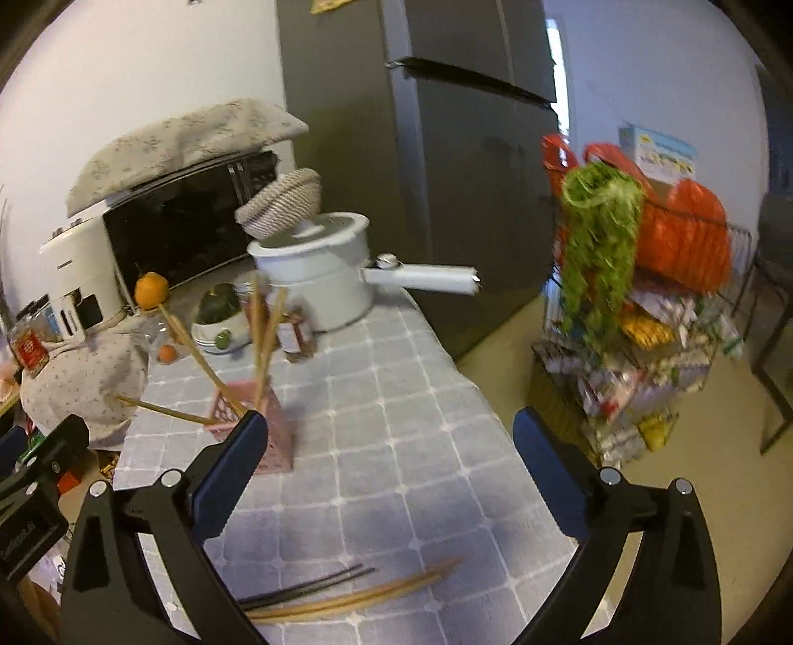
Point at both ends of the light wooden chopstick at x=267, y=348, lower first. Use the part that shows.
x=255, y=410 and x=283, y=286
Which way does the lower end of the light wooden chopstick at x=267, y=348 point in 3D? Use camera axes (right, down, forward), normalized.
(-0.28, 0.96, 0.00)
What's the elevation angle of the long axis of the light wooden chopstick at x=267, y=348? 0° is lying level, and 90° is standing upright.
50°.
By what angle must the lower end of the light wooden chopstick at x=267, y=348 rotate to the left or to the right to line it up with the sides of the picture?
Turn it right by 13°.
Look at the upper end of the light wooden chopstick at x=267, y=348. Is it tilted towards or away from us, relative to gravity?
Away.
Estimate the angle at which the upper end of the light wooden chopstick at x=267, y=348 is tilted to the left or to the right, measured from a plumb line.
Right by 37°.
